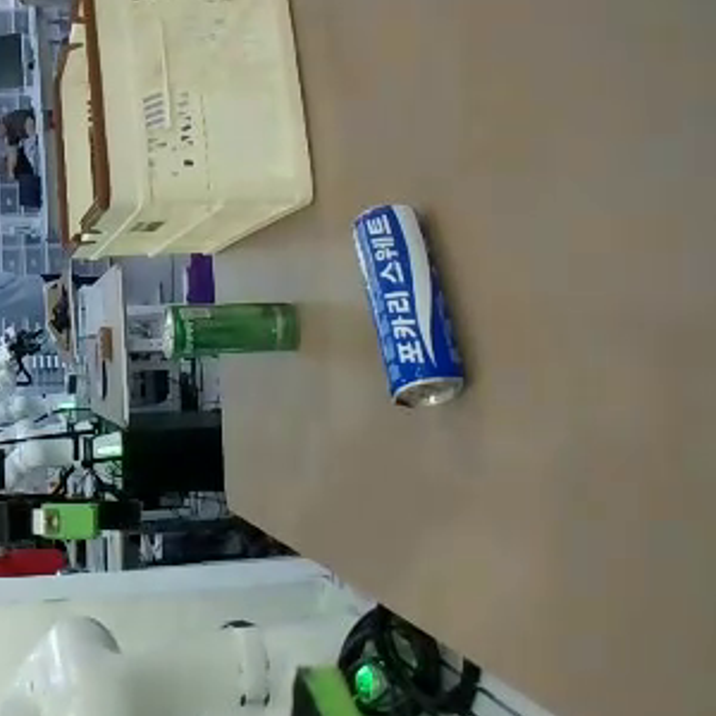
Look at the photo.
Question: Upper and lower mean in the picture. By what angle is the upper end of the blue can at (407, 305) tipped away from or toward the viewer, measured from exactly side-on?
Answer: Away by 20°.

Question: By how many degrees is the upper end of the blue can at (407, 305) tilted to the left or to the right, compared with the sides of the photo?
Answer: Left by 16°.

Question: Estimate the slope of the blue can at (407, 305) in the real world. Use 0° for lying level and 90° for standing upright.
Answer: 3°.

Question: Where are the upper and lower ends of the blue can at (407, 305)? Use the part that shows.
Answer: (377, 207) and (434, 404)

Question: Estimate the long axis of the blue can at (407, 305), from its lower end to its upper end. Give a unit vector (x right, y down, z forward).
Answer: (-0.23, -0.93, 0.30)

